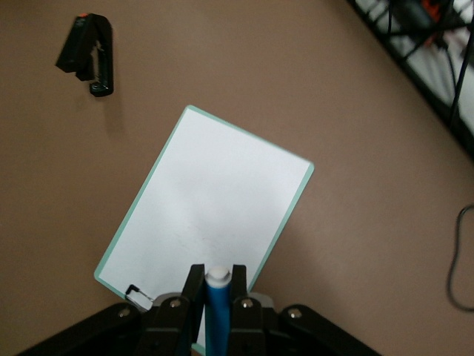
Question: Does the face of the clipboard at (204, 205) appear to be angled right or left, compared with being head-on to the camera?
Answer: Left

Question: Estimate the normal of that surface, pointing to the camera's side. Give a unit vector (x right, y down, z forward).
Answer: [-0.18, -0.16, -0.97]

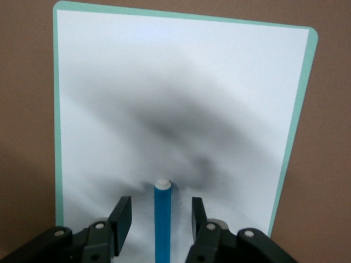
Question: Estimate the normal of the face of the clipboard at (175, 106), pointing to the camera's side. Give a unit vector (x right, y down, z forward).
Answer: [-0.06, 0.20, -0.98]

